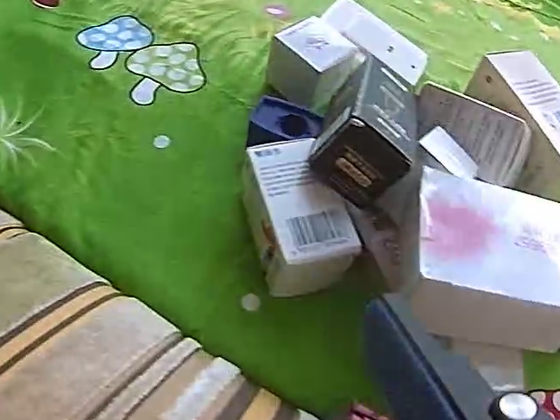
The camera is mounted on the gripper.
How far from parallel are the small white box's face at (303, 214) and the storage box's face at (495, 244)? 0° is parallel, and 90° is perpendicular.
9°
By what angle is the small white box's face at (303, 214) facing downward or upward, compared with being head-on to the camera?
Upward by 31°
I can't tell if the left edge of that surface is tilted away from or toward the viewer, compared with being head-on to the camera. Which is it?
Toward the viewer
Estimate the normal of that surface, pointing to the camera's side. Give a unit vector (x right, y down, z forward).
(0.16, -0.51, -0.84)
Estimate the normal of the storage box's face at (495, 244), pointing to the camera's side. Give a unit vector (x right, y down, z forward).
(0.15, -0.65, -0.75)
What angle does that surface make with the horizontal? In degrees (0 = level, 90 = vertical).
8°
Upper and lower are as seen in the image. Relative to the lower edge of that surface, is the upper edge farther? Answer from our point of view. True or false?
True
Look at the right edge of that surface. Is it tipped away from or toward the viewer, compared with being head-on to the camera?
Away from the viewer
